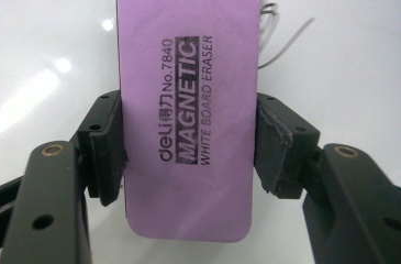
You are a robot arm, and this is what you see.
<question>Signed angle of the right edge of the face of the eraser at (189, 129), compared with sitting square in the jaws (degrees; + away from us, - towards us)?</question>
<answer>-5</answer>
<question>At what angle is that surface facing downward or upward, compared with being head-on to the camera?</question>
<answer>down by 9°</answer>
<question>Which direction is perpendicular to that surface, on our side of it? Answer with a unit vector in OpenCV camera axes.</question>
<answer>(0.03, 0.18, -0.98)</answer>
